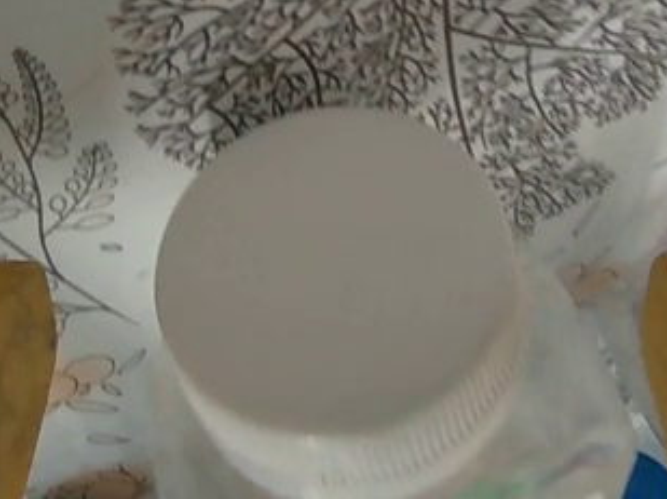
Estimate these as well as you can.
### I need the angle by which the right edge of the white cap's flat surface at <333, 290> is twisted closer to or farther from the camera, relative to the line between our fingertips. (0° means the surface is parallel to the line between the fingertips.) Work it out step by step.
Normal (right, down, forward): x=-0.14, y=-0.43, z=-0.89
Line between the fingertips: x=1.00, y=-0.01, z=-0.02
Result: Closer to the camera by 7°

